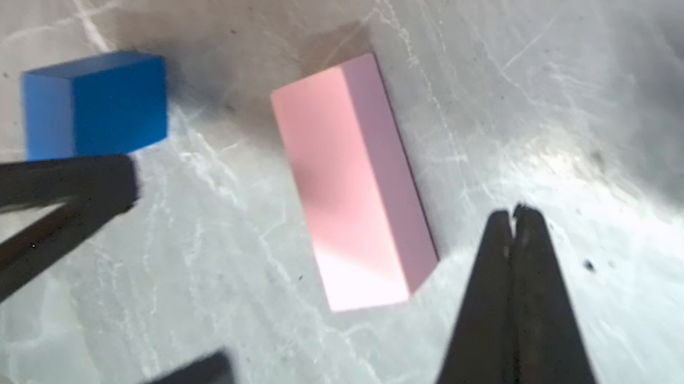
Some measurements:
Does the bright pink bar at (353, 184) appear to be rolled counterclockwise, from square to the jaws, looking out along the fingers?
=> Yes
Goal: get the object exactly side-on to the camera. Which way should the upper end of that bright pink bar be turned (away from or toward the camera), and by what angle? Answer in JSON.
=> {"turn": "away", "degrees": 12}
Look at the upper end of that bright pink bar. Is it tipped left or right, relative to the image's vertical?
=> Left
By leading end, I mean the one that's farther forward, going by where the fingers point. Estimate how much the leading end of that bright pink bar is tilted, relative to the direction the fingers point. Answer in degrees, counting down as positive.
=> -57
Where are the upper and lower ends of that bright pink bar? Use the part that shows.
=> (323, 70) and (386, 311)
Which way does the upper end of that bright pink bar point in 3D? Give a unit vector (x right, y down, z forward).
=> [-0.32, -0.92, -0.21]
